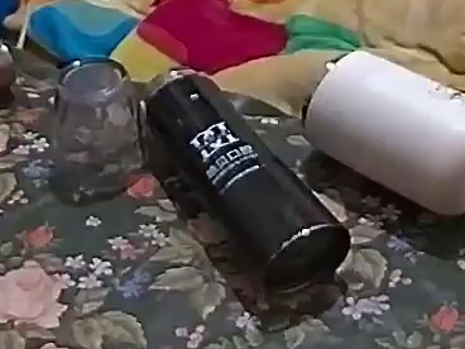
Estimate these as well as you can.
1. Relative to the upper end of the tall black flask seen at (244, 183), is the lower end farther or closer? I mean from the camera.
closer
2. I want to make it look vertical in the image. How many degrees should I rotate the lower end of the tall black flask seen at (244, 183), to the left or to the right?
turn it to the left by 38°
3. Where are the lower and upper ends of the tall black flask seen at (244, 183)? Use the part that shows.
(324, 281) and (166, 80)
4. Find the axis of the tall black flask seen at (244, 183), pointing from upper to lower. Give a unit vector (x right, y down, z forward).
x=0.46, y=0.63, z=-0.63
